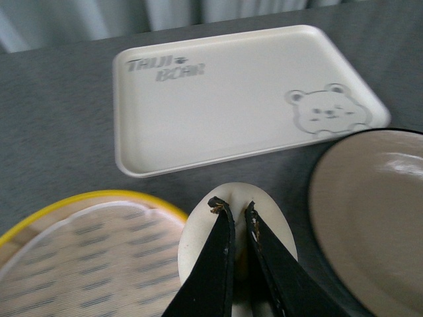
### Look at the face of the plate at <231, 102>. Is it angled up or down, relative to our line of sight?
Up

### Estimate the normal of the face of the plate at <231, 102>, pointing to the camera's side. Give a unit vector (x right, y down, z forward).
x=0.00, y=-0.60, z=-0.80

